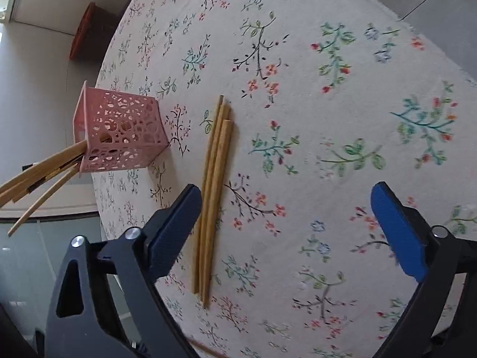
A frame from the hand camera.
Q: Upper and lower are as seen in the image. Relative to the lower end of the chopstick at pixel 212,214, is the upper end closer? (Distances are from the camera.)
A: Yes.
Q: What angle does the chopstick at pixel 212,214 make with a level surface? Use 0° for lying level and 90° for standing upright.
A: 0 deg.
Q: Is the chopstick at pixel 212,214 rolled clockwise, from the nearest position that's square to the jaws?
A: Yes.
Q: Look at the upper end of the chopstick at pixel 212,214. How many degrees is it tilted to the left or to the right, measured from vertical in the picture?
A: To the right by 7 deg.
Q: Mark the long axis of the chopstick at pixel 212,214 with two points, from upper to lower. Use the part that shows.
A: 229,119 and 204,307
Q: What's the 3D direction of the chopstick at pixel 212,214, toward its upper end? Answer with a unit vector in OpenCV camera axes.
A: [0.19, -0.93, -0.31]
